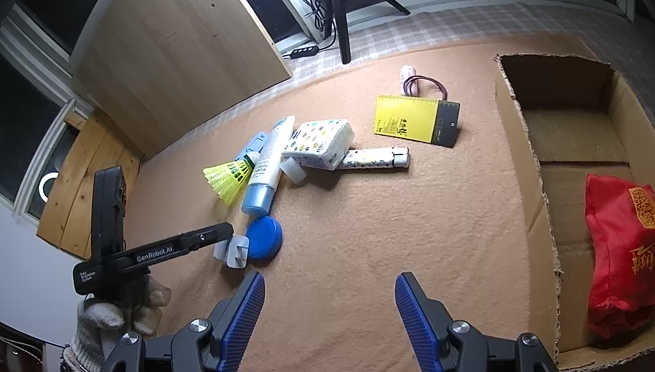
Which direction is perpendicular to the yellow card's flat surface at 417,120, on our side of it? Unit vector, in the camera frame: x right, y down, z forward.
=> [-0.59, -0.10, -0.80]
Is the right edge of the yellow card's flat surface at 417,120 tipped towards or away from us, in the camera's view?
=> Towards us
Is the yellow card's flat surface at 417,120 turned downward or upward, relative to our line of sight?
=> Upward
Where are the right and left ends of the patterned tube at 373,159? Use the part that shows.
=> 410,157 and 336,161
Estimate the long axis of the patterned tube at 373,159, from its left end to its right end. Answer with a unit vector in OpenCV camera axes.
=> [0.87, -0.02, -0.49]
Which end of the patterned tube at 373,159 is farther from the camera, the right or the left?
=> The left end
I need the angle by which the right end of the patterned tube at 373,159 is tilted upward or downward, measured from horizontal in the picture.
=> Upward by 3°
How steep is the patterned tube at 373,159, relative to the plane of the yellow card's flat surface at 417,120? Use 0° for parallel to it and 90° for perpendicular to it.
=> 7°
